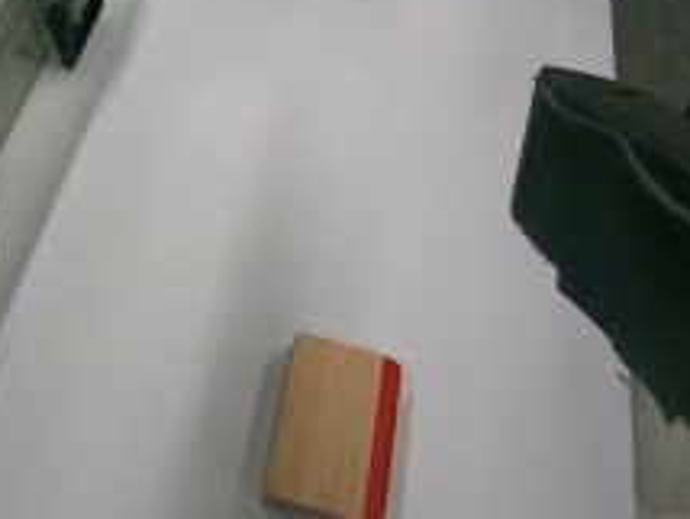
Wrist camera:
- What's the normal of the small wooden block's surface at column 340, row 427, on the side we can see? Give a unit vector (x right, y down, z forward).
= x=0.22, y=-0.39, z=-0.89
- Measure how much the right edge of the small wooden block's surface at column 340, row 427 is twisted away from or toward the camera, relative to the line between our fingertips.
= 3 degrees away.
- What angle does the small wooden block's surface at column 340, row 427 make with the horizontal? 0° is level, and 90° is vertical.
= 1 degree.
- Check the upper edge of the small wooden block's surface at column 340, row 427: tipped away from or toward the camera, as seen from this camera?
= Away.
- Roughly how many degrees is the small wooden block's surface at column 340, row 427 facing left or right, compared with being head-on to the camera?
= 13 degrees right.
